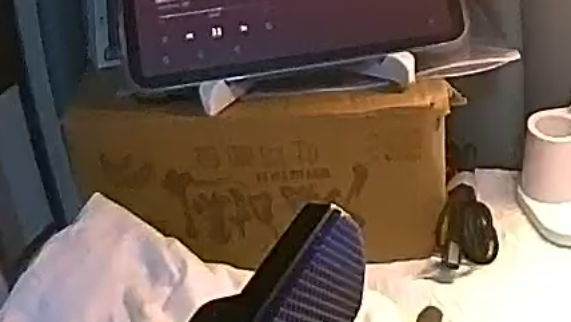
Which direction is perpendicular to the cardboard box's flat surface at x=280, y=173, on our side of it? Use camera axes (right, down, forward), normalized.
x=0.00, y=0.47, z=-0.88
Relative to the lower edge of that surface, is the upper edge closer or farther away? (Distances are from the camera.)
closer
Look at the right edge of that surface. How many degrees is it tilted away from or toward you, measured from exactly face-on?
0 deg
